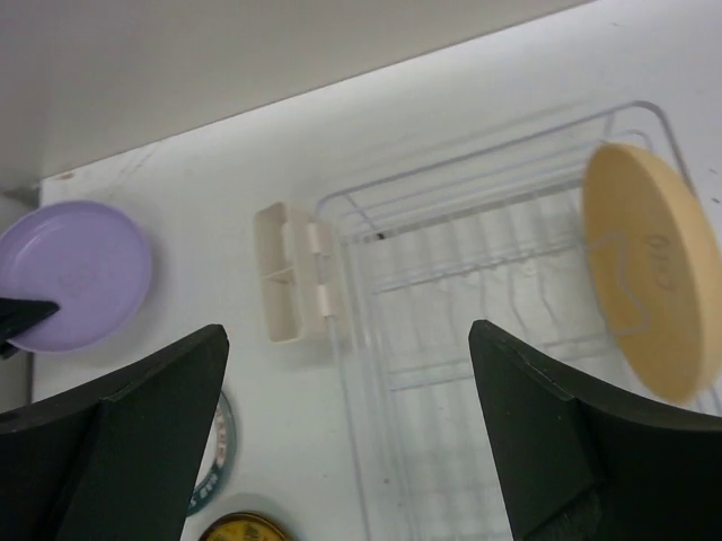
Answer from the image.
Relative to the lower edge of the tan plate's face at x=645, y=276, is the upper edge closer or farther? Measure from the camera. closer
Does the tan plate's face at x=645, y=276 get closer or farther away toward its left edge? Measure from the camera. farther away
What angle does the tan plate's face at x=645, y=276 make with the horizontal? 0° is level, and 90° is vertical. 87°
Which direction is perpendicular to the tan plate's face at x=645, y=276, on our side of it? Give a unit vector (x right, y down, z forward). [-0.95, 0.22, 0.22]
